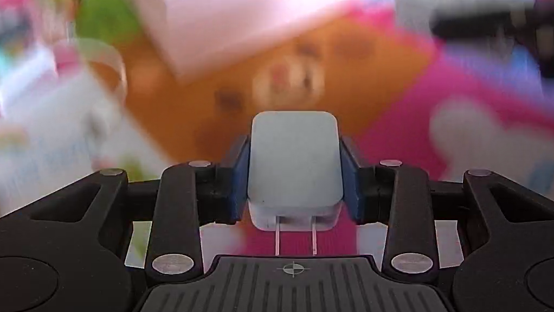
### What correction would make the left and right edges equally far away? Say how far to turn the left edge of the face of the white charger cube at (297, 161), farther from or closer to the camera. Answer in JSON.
{"turn": "closer", "degrees": 2}

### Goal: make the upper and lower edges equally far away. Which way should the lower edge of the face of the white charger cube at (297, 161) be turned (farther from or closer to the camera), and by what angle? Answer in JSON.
{"turn": "farther", "degrees": 33}

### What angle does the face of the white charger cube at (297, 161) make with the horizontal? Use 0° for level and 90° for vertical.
5°

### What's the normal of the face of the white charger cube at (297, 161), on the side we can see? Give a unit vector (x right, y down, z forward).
(-0.07, -0.56, -0.83)

